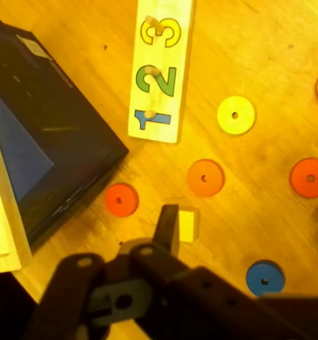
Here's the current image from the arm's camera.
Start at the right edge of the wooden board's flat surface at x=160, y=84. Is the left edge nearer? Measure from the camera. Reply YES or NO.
NO
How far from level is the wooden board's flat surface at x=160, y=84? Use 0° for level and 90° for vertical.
1°
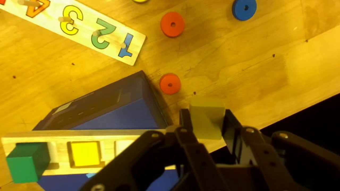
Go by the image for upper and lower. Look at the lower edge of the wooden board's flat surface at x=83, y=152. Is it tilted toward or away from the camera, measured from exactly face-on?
away from the camera
